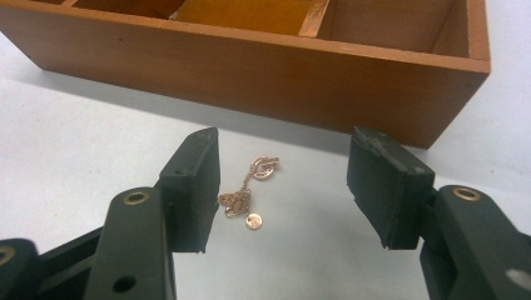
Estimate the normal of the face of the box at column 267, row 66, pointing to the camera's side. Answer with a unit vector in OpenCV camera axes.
(-0.31, 0.83, -0.47)
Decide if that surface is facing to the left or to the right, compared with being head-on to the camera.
to the left
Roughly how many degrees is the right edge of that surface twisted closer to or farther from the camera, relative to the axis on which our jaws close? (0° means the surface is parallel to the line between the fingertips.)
closer to the camera by 18 degrees
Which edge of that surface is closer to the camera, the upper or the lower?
the upper edge
